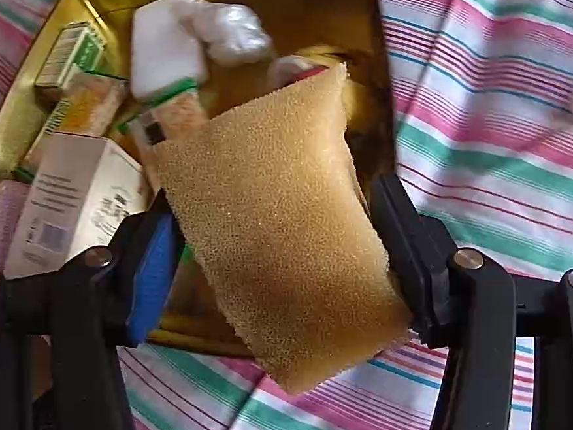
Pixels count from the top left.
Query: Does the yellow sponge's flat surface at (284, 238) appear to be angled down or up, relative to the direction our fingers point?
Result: up
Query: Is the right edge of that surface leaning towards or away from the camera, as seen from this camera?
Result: towards
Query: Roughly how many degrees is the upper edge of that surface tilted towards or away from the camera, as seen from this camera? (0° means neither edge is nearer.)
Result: 1 degree away
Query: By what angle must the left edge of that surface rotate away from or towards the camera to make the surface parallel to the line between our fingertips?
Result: turn it 10 degrees towards the camera
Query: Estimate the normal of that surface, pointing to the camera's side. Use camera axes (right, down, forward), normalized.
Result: (-0.16, -0.08, -0.98)
